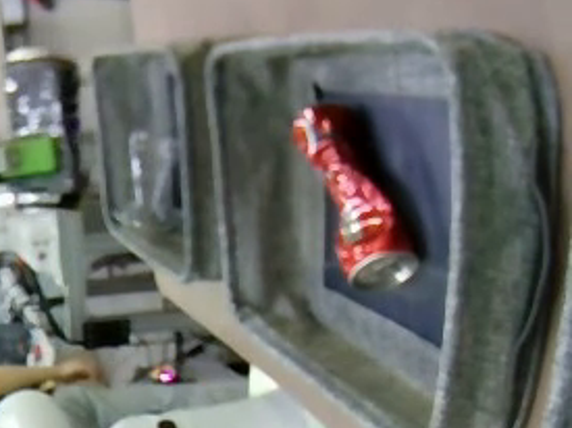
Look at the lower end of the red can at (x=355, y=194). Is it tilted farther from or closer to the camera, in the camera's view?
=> closer
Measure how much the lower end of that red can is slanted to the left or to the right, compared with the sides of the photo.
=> 20 deg right
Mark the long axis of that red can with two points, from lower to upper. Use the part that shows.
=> (x=387, y=289) and (x=318, y=101)
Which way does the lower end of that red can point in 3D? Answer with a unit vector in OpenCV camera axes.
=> (0.26, 0.86, -0.44)
